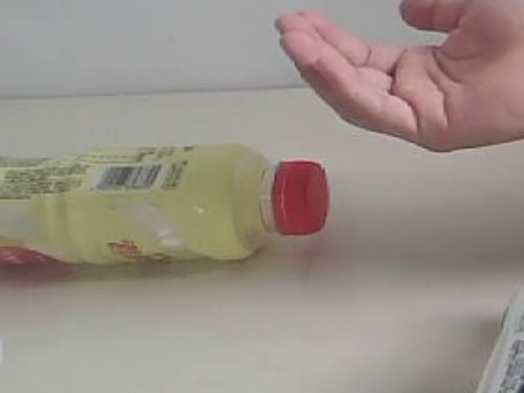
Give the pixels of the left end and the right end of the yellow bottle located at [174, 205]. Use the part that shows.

[0, 214] and [327, 197]

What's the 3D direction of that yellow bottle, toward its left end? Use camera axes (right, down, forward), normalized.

x=-0.96, y=0.04, z=0.29

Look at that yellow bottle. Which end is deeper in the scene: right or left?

the left end

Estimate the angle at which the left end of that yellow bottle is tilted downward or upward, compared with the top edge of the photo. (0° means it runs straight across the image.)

3 degrees downward

